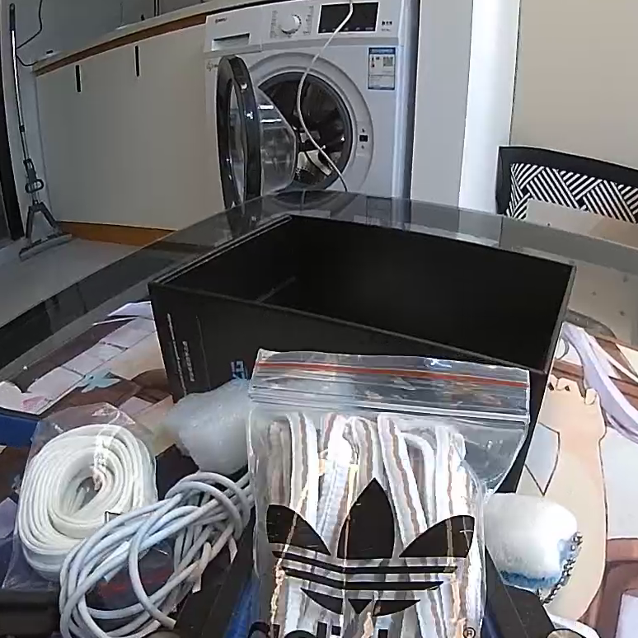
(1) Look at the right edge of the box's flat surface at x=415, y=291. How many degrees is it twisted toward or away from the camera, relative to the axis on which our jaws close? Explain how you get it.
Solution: Normal (right, down, forward): x=-0.51, y=0.37, z=-0.78
Line between the fingertips: x=1.00, y=-0.01, z=-0.08
Result: toward by 27 degrees
